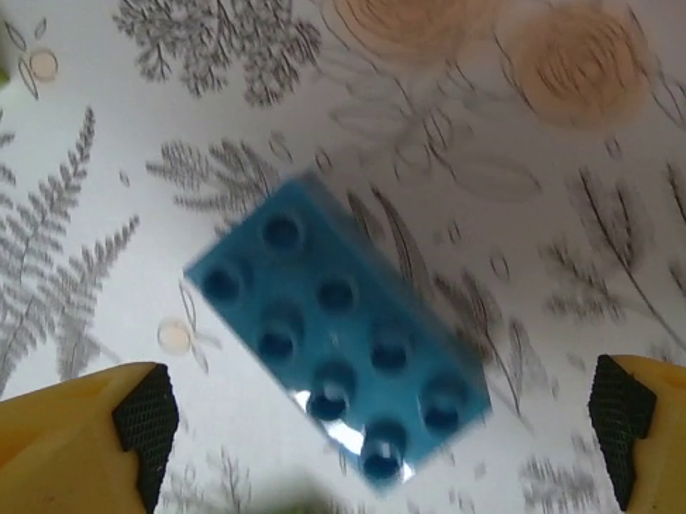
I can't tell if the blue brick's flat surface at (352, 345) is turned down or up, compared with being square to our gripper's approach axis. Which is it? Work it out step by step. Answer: Normal (right, down, forward): (-0.12, 0.22, -0.97)
Fingers: (0.04, -0.55, 0.83)
Result: up
